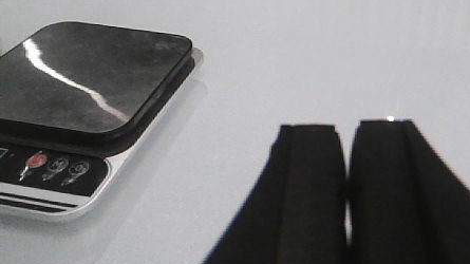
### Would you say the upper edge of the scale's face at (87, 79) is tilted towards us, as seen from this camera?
no

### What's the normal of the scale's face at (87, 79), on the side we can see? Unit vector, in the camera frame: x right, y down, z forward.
(-0.04, -0.78, -0.63)

